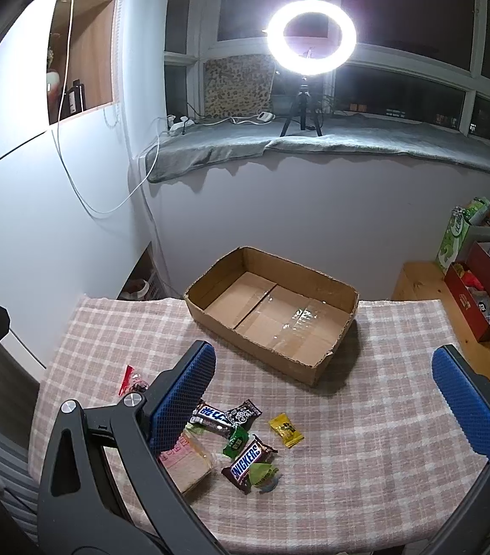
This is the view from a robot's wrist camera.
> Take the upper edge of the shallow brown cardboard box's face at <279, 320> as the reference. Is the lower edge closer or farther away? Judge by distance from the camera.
Closer
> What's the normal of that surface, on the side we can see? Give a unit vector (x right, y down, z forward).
(-0.14, -0.74, -0.66)
